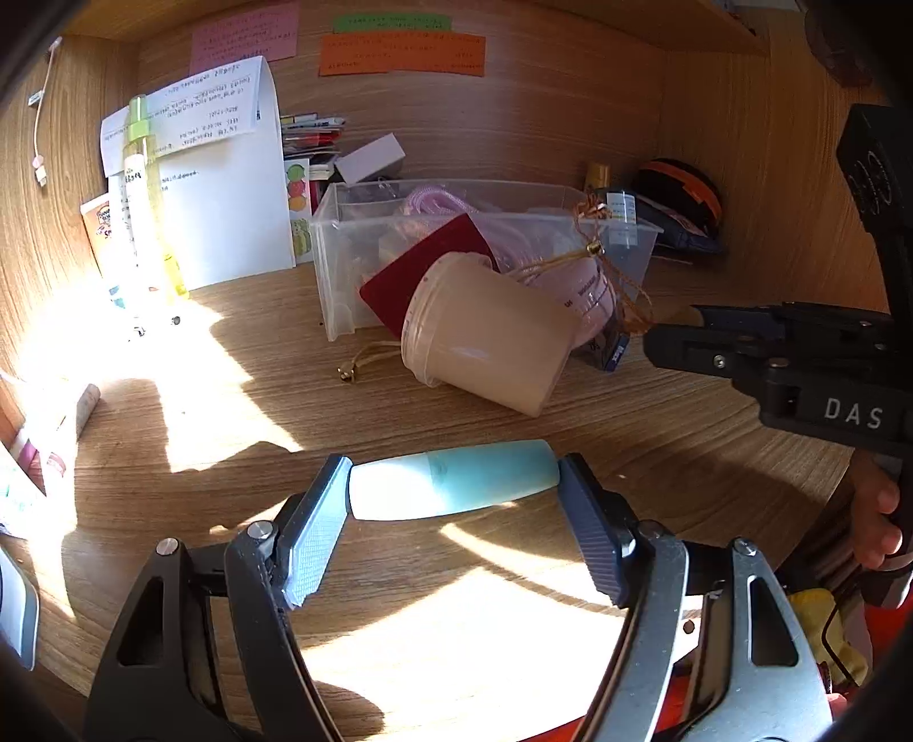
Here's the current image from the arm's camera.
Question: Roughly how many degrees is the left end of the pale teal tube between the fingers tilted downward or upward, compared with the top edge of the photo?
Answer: down by 10 degrees

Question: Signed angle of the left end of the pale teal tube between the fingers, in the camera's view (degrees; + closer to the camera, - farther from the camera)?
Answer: 7

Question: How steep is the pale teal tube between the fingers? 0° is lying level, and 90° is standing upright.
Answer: 1 degree

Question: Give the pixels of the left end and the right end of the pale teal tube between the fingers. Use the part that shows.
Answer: <348, 496> and <556, 459>

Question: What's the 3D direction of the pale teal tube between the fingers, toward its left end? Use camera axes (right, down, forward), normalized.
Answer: [-0.98, 0.13, -0.17]

